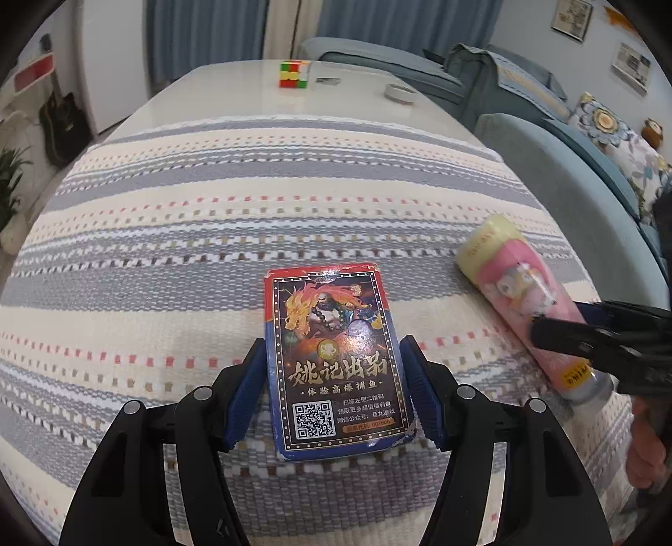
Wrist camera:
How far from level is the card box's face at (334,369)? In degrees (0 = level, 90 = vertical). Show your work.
Normal (right, down, forward): [0.07, -0.57, -0.82]
Up: [0.16, -0.58, -0.80]
Result: 5 degrees
